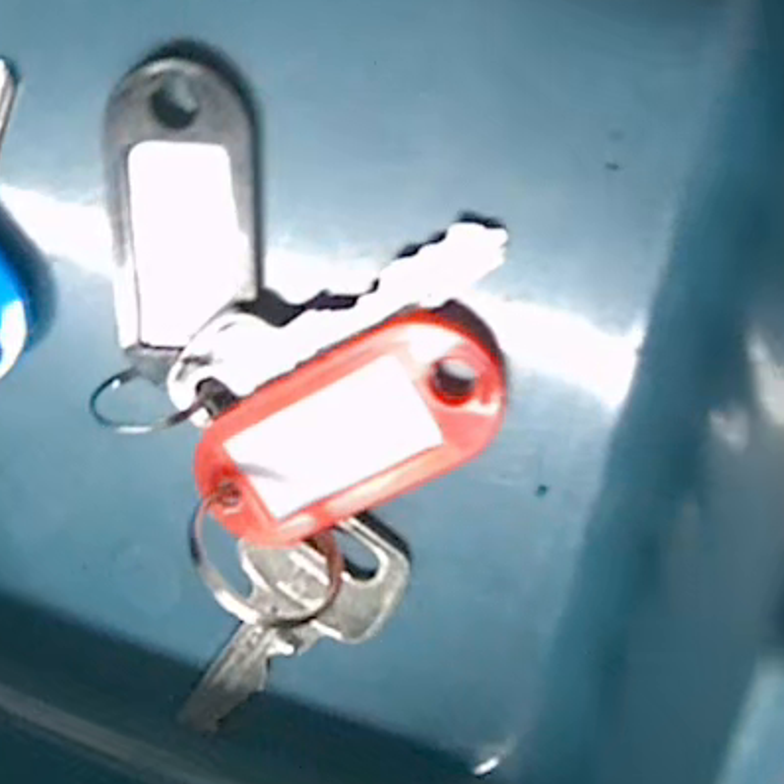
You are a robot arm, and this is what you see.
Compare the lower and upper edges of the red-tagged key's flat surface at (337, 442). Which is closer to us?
upper

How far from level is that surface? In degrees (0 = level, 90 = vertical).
4°

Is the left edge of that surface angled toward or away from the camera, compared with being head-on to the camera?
away

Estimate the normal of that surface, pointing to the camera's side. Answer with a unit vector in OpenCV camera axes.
(-0.20, 0.50, -0.84)

